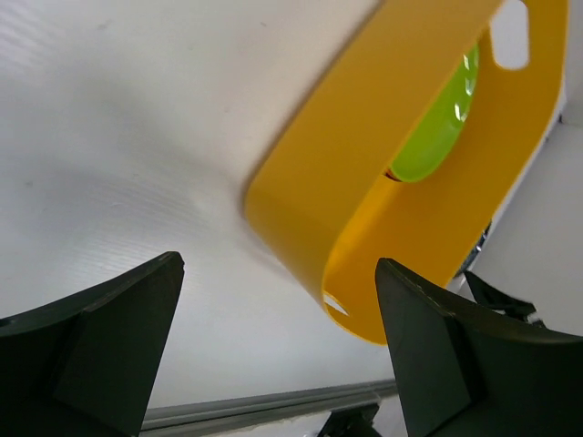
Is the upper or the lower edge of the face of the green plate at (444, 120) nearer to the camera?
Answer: Upper.
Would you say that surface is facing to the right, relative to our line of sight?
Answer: Yes.
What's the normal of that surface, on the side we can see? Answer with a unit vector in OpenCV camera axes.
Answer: x=0.53, y=0.38, z=-0.76
